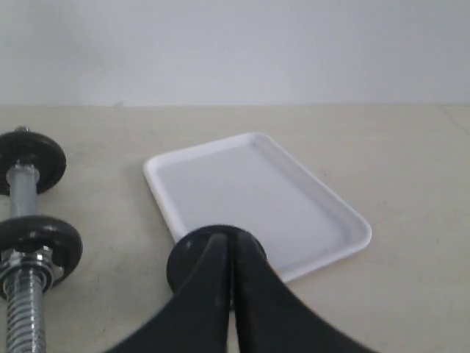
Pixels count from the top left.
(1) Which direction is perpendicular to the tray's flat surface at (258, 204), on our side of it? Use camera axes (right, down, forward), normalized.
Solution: x=0.00, y=-0.82, z=-0.57
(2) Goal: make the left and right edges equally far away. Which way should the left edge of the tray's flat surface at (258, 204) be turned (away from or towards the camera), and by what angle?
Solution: Turn it away from the camera by 4 degrees.
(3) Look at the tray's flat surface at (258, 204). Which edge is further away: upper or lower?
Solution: The upper edge.
